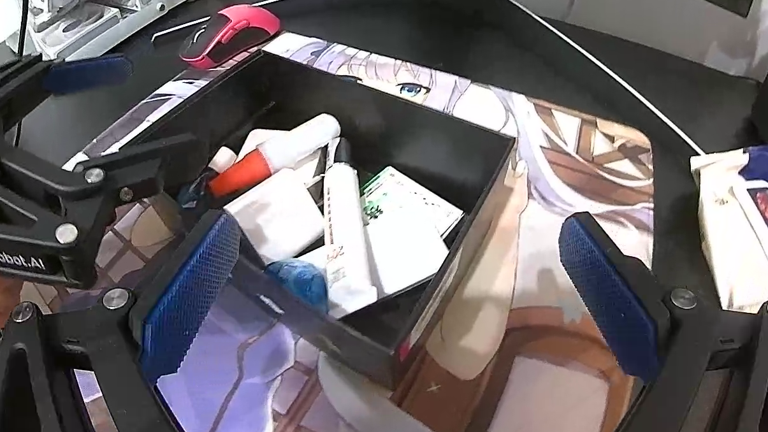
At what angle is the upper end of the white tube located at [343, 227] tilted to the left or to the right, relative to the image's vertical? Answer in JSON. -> {"direction": "left", "degrees": 4}
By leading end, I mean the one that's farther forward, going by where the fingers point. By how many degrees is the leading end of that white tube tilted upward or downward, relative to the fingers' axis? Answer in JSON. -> {"direction": "up", "degrees": 22}
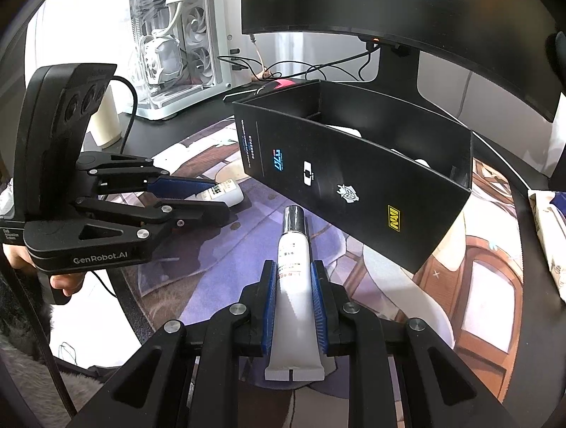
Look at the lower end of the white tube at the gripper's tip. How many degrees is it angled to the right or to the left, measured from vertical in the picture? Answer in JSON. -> {"direction": "none", "degrees": 0}
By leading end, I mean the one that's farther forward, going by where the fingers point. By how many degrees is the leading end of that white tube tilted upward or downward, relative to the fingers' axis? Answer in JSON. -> {"direction": "up", "degrees": 30}
